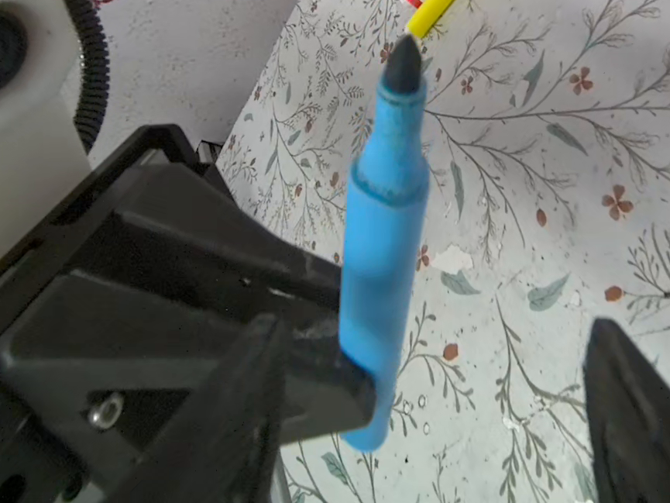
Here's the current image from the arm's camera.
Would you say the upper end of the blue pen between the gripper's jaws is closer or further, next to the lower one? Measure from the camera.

closer

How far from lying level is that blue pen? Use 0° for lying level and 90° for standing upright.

31 degrees

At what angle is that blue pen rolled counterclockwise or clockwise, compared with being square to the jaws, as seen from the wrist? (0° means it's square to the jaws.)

clockwise by 7 degrees

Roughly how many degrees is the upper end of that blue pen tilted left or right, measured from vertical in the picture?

right by 5 degrees

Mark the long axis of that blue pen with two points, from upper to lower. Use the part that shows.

(403, 34) and (365, 451)

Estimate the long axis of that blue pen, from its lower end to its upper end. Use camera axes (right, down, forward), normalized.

(0.00, -0.63, -0.78)

